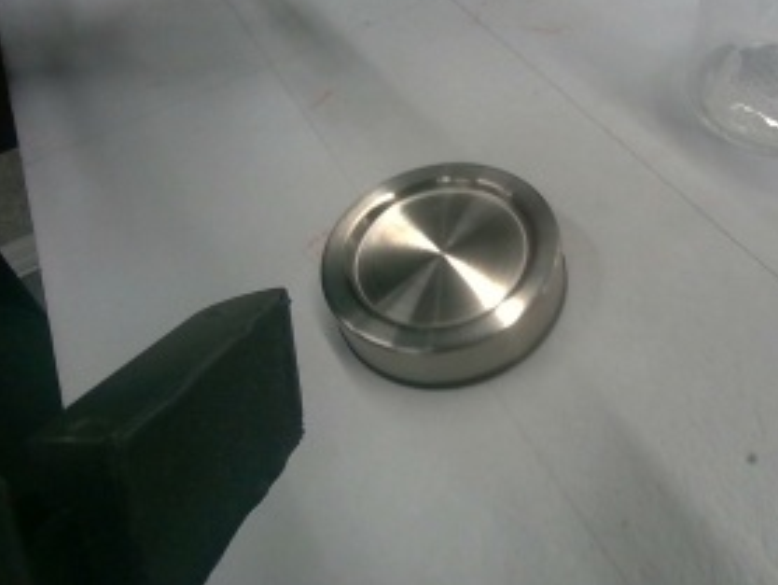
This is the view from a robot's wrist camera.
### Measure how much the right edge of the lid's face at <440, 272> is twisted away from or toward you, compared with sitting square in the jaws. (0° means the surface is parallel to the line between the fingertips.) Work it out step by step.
Normal (right, down, forward): x=-0.27, y=-0.54, z=-0.79
Line between the fingertips: x=0.97, y=0.01, z=-0.23
Result: Toward me by 5°

